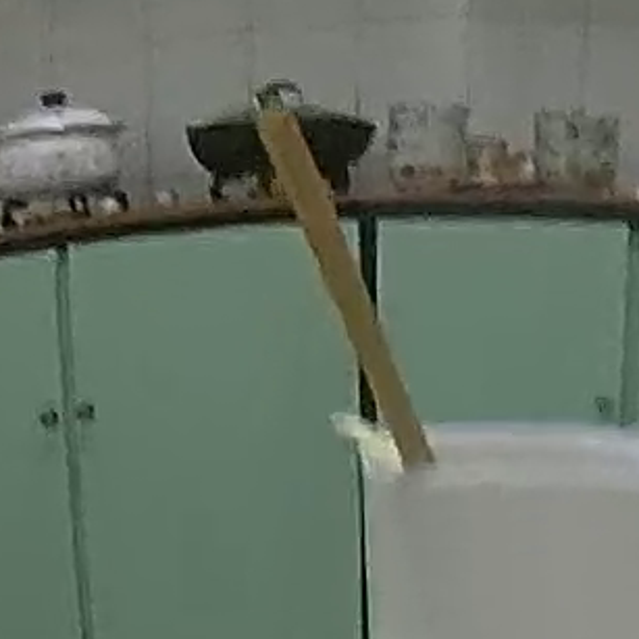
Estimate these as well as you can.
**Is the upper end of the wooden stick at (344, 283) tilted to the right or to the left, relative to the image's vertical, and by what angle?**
23 deg left

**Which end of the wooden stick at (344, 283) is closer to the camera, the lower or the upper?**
Upper

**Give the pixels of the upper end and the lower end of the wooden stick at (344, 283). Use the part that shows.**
(267, 101) and (420, 468)

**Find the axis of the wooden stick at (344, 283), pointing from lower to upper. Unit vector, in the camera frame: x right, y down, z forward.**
[-0.36, -0.85, -0.38]

